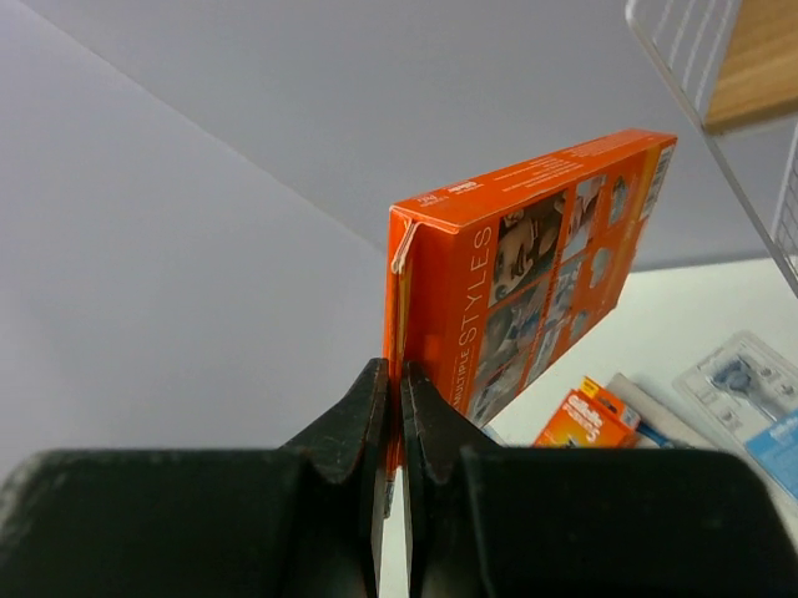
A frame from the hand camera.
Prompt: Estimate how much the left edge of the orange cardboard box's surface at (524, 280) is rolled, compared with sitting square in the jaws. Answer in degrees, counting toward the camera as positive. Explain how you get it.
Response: Normal (right, down, forward): x=0.71, y=0.40, z=-0.57
Line between the fingertips: x=1.00, y=0.00, z=0.01
Result: 45

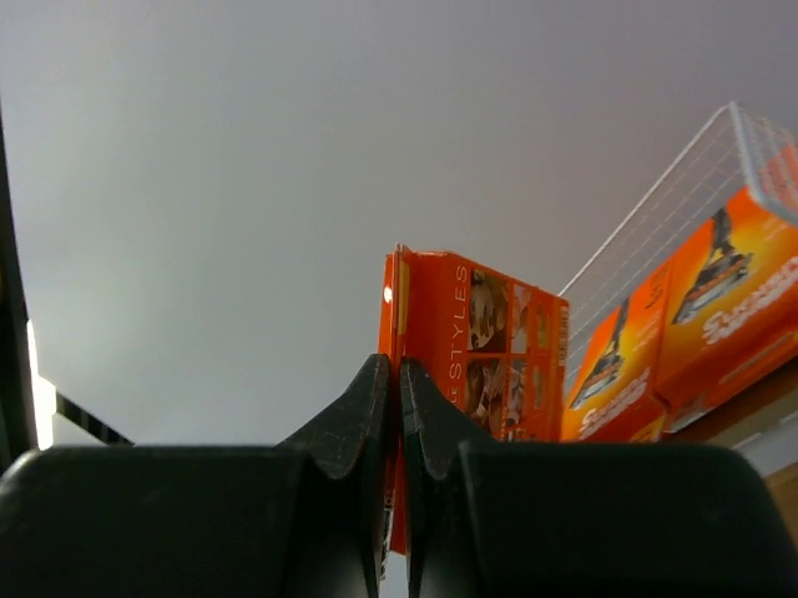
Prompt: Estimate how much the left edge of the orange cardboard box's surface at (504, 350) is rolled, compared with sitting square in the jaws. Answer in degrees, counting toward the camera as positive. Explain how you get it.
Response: Normal (right, down, forward): x=0.82, y=-0.02, z=-0.58
Line between the fingertips: x=1.00, y=0.00, z=0.01
Result: 54

